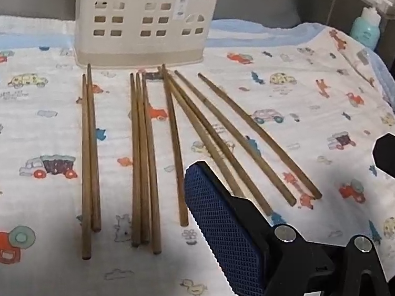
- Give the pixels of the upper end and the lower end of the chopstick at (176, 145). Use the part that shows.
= (163, 64) and (183, 227)
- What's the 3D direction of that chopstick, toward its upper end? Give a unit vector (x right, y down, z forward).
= x=-0.16, y=-0.76, z=0.63
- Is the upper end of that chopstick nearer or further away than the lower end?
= Further away.
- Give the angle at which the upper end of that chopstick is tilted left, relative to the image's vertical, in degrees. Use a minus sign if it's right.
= 7
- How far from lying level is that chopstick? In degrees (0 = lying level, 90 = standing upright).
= 2°.
